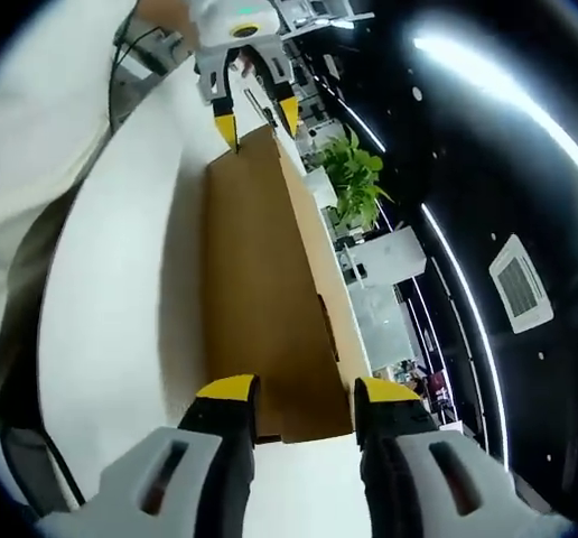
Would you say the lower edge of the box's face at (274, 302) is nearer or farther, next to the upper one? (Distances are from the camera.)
Nearer
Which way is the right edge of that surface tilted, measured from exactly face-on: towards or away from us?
Towards
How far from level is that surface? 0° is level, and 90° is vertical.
88 deg
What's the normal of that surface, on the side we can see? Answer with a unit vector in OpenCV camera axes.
(-0.46, -0.36, -0.81)
